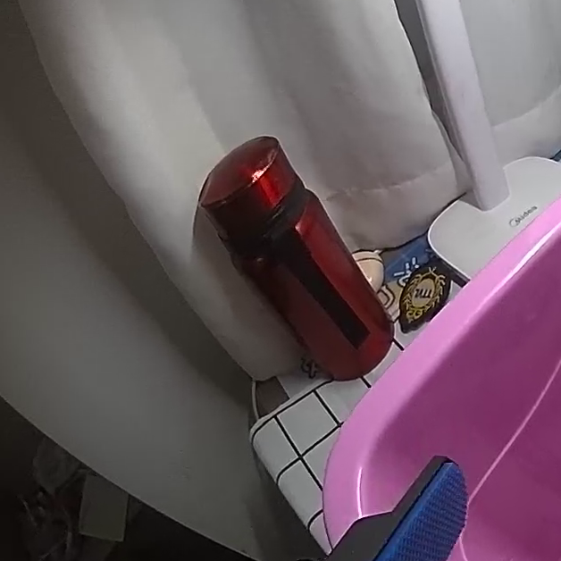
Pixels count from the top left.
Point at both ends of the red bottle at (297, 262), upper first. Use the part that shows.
(232, 150) and (372, 368)
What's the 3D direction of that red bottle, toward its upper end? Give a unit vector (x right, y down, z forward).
(-0.54, -0.70, -0.46)
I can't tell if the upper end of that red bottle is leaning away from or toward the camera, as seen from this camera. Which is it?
Toward the camera.
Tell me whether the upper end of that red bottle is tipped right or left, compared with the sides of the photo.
Left.
